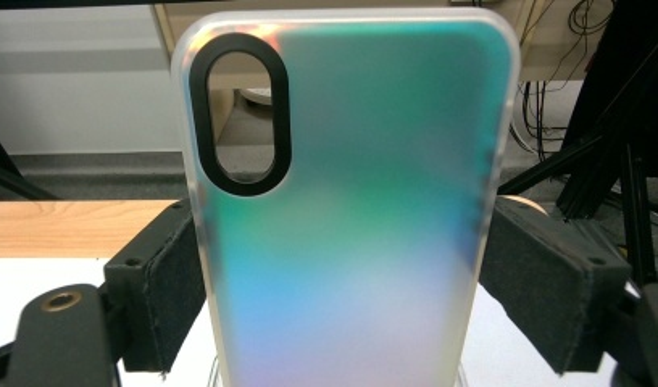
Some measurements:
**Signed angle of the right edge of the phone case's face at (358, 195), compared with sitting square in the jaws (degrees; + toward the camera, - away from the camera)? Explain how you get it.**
Normal (right, down, forward): x=0.06, y=0.40, z=-0.92
Line between the fingertips: x=1.00, y=0.01, z=0.05
Result: -1

